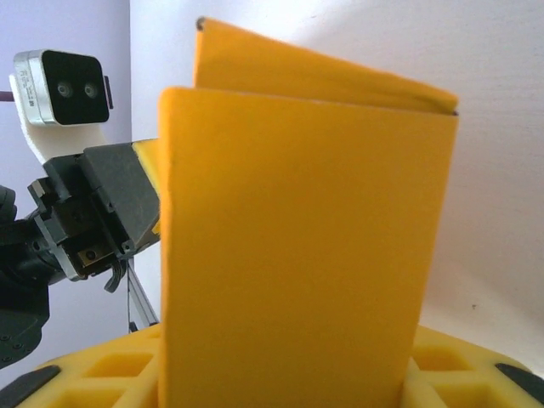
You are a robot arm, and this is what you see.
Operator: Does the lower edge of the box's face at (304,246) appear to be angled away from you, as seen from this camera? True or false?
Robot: true
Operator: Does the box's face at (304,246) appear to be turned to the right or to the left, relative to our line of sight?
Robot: to the right
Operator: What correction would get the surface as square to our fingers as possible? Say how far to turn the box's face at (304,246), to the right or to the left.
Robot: turn it to the left by 7 deg
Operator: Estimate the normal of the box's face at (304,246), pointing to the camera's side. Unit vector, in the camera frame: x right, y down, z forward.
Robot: (0.12, 0.20, -0.97)
